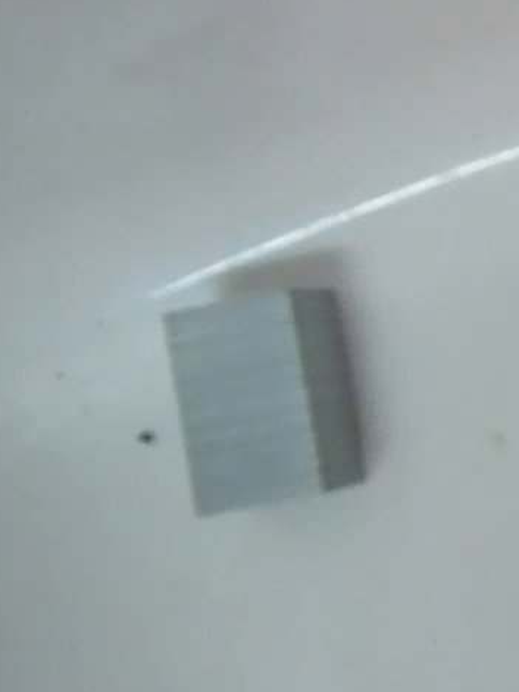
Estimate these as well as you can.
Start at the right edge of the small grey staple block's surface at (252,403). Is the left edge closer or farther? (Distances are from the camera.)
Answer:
Farther.
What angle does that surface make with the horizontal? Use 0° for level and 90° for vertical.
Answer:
2°.
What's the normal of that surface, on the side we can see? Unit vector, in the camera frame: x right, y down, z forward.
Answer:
[-0.57, 0.07, -0.82]
